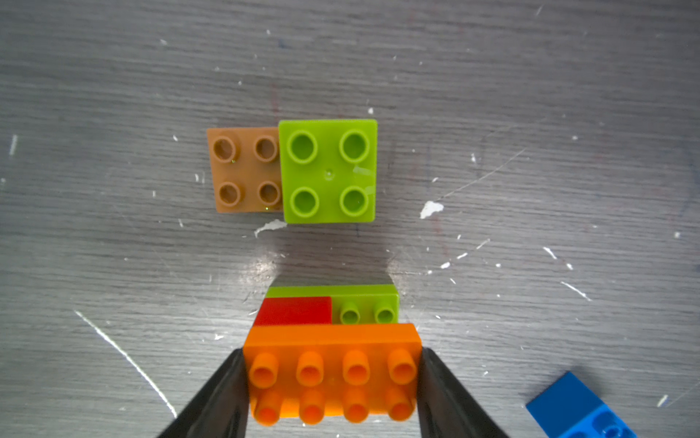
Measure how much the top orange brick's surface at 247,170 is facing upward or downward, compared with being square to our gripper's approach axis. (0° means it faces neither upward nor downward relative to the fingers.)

Up by 10 degrees

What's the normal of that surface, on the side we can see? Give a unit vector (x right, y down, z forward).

x=0.11, y=0.27, z=-0.96

